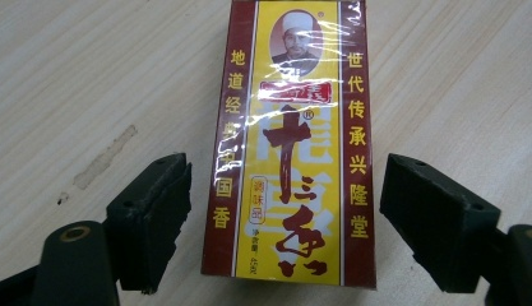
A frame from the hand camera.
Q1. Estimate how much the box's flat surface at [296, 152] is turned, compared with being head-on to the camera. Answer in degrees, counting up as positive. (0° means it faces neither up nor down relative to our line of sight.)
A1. 15

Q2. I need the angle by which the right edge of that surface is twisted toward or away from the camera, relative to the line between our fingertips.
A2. Toward by 3°.

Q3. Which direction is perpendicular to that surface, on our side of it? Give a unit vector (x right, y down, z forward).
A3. [-0.04, -0.26, -0.96]

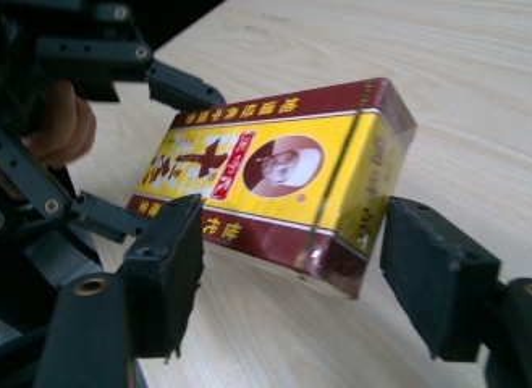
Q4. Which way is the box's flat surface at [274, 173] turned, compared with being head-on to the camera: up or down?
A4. Up.

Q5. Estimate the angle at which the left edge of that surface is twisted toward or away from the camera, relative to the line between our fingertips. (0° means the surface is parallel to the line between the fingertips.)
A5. Away by 38°.

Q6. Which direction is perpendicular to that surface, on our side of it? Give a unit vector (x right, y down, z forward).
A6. [-0.59, -0.43, -0.68]

